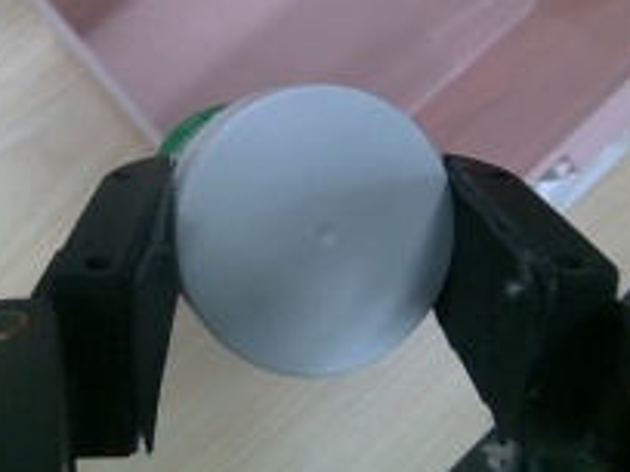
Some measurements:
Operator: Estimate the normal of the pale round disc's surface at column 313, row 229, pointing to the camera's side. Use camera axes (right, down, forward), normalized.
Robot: x=0.21, y=0.10, z=-0.97
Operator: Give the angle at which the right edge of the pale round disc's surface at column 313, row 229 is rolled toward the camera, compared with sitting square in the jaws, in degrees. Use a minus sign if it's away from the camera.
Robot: -6
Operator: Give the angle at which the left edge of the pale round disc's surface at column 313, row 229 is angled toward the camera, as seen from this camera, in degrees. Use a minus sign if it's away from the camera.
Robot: 12
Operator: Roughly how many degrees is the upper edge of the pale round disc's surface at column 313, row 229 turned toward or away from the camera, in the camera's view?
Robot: 6° toward the camera
